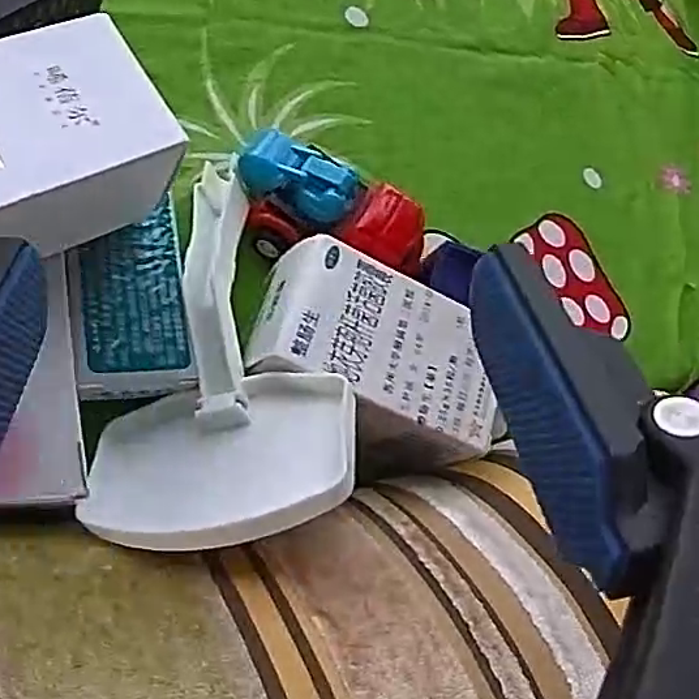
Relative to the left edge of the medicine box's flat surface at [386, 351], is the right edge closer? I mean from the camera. No.
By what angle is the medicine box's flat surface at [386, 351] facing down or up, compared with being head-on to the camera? 18 deg up.
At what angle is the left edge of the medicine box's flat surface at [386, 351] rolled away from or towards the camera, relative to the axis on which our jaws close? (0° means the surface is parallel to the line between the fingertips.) 21 deg towards.
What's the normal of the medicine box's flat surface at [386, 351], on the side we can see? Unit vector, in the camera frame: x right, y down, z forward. [0.46, -0.27, -0.85]
